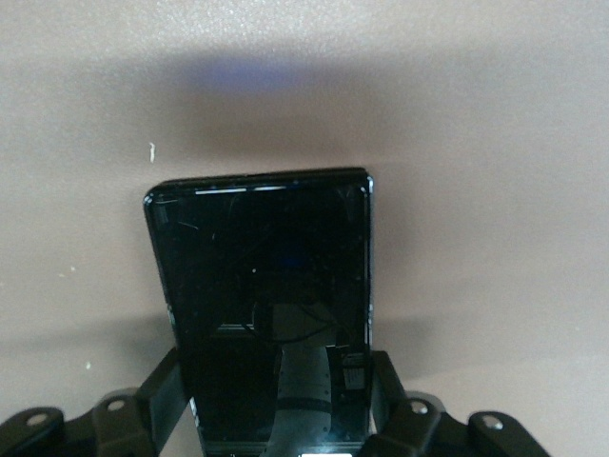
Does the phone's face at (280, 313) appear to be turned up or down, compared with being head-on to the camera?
down
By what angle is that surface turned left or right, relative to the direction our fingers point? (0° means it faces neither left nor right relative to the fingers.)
left by 1 deg
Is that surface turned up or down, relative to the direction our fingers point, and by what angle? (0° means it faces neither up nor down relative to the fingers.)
down by 12 deg
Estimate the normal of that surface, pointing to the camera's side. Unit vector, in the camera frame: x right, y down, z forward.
x=-0.01, y=0.32, z=-0.95
